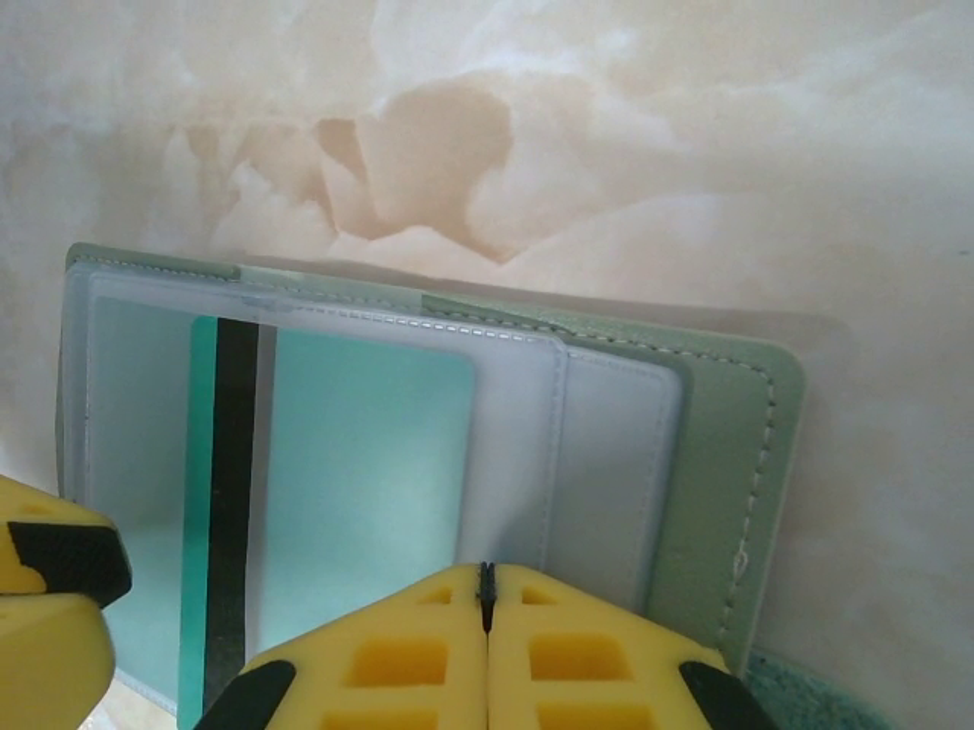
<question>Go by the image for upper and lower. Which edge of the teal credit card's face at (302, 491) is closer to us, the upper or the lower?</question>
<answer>The upper edge.</answer>
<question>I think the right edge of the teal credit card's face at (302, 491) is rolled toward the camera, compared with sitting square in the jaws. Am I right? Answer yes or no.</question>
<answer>Yes.</answer>
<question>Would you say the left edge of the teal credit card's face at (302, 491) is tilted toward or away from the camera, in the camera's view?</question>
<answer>Away from the camera.</answer>
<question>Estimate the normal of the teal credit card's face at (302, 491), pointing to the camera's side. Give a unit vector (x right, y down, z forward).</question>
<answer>[-0.42, 0.08, -0.90]</answer>
